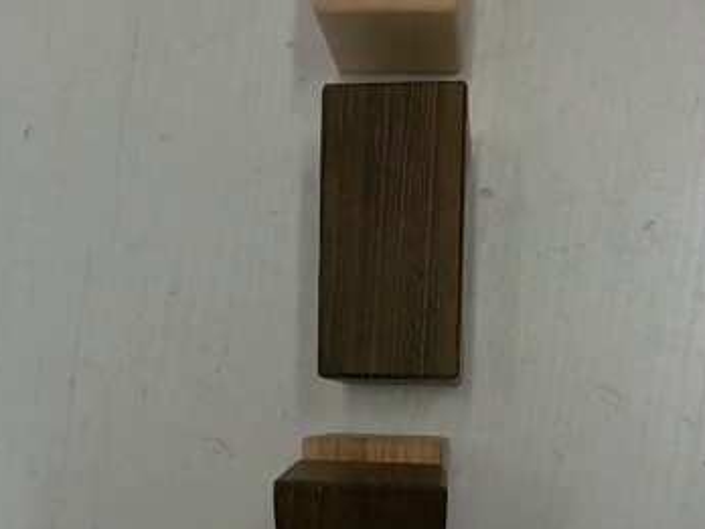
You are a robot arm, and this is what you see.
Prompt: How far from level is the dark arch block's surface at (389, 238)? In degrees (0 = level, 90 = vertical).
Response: 1 degree.

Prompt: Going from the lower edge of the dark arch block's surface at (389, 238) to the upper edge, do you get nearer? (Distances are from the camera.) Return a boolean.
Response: False

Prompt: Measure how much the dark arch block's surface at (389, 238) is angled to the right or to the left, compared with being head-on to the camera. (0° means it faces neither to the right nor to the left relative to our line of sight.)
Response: Left by 6 degrees.

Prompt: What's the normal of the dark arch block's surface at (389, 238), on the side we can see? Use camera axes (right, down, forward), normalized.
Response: [-0.14, -0.19, -0.97]

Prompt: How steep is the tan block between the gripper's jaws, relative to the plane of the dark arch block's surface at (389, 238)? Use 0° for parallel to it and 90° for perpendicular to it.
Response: 7 degrees.

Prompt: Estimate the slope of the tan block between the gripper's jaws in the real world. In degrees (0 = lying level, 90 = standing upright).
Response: 6 degrees.

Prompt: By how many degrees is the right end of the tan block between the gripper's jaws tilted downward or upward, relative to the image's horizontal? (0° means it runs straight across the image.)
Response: Down by 2 degrees.

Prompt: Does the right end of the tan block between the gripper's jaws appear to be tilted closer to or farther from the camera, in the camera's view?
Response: Closer.

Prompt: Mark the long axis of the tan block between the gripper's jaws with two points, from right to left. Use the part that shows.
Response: (449, 452) and (302, 445)

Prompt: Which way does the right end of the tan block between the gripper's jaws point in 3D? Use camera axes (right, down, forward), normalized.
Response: [0.96, -0.01, -0.27]

